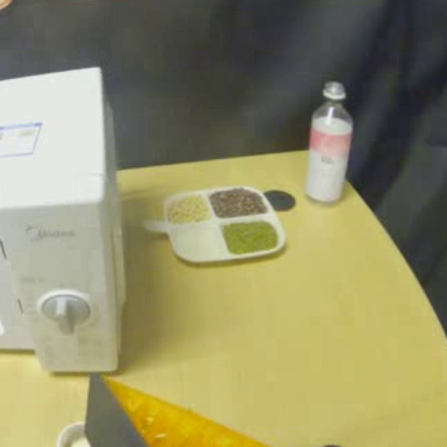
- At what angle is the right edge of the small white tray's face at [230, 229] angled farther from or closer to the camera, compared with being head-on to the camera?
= 1° farther from the camera.
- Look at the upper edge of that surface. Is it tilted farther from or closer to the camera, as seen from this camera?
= Farther from the camera.
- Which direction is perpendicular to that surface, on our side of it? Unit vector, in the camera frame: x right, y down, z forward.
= [0.00, -0.77, -0.64]
